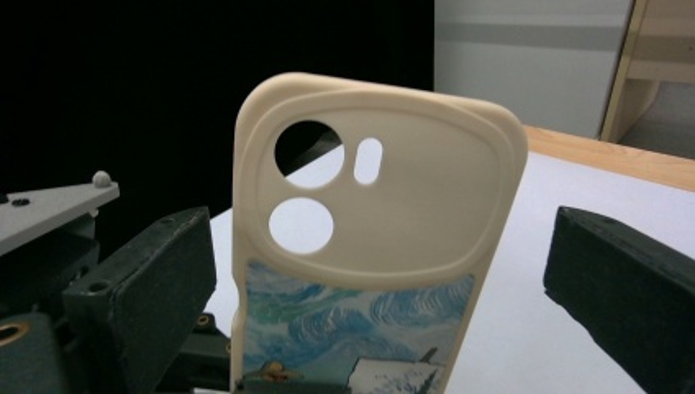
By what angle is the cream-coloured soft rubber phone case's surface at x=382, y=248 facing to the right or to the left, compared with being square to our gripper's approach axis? 3 deg to the right
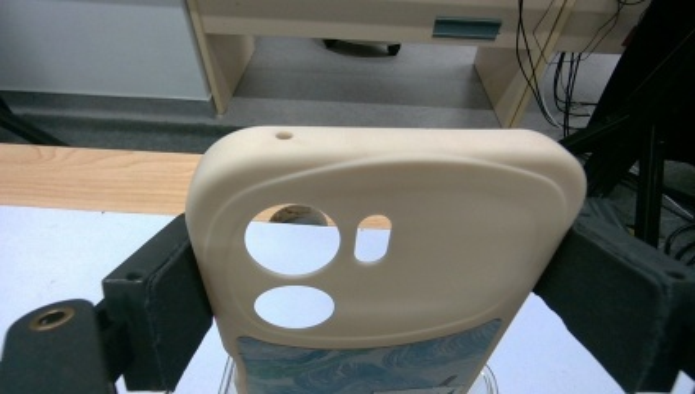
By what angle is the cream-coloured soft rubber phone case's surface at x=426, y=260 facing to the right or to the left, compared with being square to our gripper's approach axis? 5 deg to the right
